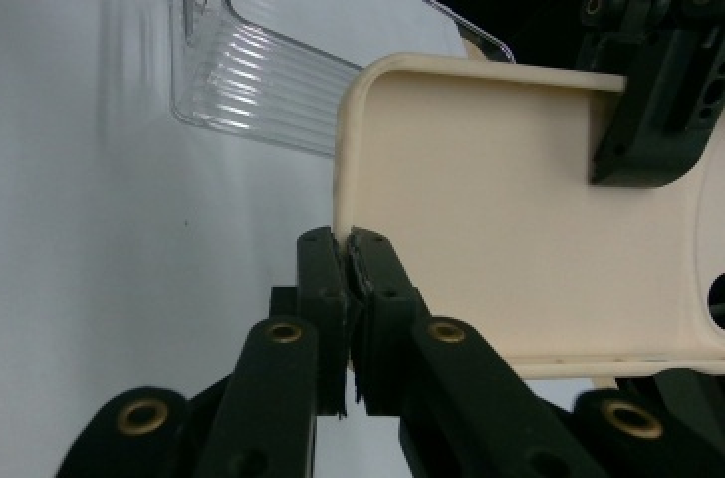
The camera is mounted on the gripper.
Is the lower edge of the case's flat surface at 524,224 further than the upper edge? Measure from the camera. yes
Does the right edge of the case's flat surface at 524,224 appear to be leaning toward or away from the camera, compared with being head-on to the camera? away
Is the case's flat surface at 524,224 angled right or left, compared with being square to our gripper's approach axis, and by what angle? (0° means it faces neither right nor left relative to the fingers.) 5° right
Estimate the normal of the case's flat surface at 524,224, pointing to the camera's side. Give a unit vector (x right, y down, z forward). (0.23, 0.16, -0.96)
